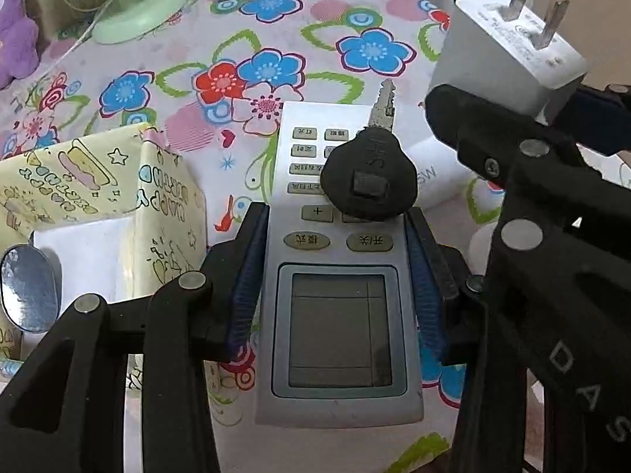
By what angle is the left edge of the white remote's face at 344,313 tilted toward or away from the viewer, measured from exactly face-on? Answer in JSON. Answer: {"direction": "toward", "degrees": 6}
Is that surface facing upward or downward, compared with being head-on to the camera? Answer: Up.
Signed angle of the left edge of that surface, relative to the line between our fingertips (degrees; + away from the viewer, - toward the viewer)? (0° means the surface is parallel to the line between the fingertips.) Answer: -3
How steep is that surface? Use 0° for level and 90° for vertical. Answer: 8°.
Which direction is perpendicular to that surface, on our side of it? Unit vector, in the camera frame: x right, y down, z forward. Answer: [0.03, -0.43, -0.90]
